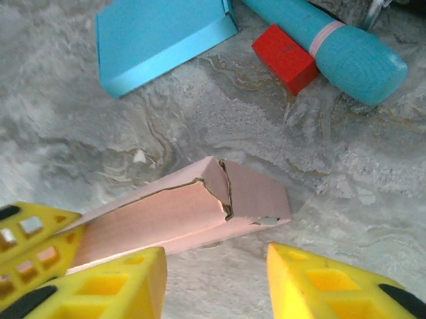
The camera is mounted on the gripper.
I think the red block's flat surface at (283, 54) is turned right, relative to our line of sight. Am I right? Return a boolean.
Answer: false
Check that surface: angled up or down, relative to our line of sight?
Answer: up
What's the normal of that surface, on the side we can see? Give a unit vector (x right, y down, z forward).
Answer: x=-0.48, y=-0.17, z=-0.86
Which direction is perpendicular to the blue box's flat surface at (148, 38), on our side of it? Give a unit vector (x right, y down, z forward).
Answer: x=-0.45, y=-0.18, z=-0.87
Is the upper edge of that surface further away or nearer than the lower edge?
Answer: further away
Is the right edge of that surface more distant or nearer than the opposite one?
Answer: nearer
